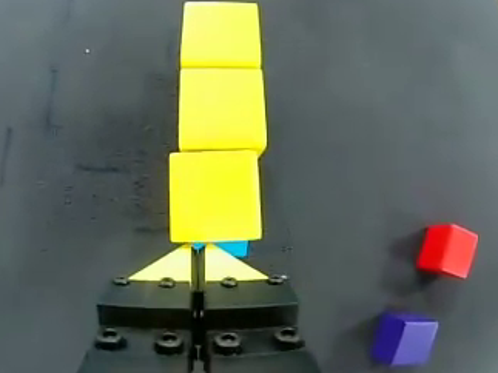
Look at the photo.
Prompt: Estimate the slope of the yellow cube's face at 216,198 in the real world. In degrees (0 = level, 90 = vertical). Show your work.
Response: Normal (right, down, forward): [0.12, -0.11, -0.99]
Up: [0.13, -0.10, -0.99]
Result: 1°

